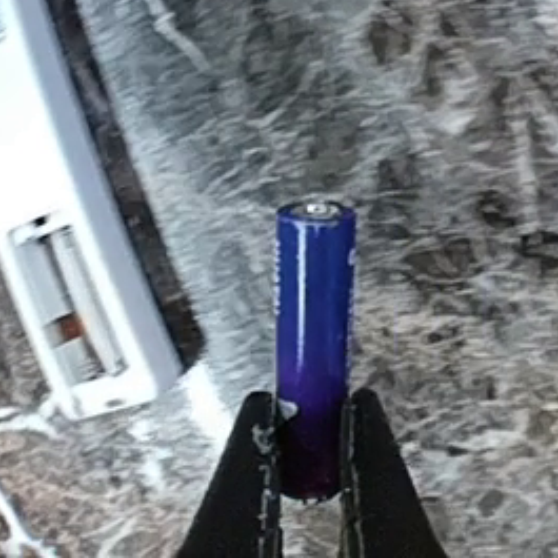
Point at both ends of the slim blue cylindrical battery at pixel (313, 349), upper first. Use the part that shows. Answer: (318, 201) and (308, 498)
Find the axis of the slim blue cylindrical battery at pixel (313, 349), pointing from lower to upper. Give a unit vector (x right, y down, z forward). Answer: (0.02, -0.94, -0.35)
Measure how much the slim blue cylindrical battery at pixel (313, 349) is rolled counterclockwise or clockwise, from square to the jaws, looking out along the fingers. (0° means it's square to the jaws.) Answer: Clockwise by 2 deg
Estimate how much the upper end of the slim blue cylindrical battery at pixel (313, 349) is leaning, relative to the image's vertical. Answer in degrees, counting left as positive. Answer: -2
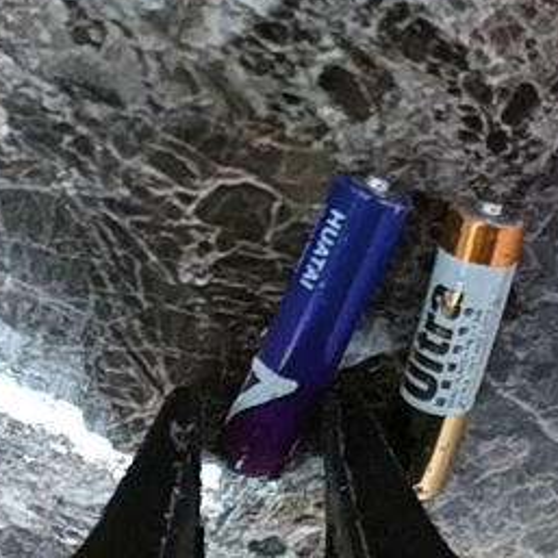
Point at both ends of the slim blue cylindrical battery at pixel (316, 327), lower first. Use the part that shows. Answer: (239, 470) and (387, 182)
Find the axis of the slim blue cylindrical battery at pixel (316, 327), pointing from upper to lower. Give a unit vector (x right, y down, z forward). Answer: (-0.40, 0.85, 0.33)
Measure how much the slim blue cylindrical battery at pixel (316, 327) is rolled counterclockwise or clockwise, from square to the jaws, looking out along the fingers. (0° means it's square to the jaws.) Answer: Clockwise by 26 deg
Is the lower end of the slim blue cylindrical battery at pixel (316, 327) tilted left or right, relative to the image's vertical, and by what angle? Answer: Left by 27 deg
